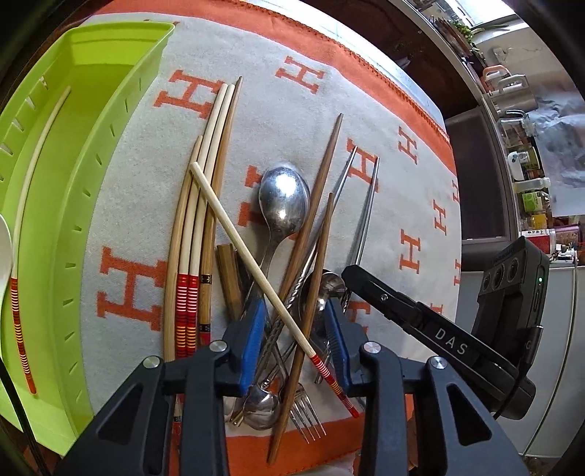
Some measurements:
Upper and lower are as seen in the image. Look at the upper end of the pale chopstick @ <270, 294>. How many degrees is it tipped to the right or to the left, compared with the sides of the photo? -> 33° left.
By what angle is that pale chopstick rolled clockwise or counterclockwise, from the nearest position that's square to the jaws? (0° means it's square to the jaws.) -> 32° CCW.
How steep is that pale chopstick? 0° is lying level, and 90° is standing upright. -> 6°.
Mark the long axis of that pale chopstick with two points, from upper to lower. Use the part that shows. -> <193, 163> and <358, 416>
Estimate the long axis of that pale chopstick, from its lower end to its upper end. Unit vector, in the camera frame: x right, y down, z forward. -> [-0.52, -0.86, -0.06]
